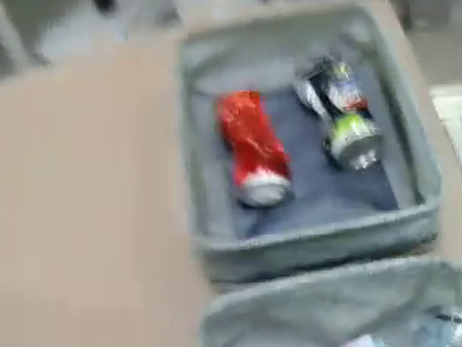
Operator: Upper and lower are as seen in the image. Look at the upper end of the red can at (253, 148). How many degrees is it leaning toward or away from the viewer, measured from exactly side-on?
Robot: away by 36°
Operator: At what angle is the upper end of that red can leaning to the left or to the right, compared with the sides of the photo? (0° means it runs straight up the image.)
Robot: left by 19°
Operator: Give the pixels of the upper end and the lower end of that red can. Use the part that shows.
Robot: (234, 90) and (274, 205)
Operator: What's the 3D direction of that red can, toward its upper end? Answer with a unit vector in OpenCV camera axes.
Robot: [-0.26, -0.79, 0.55]
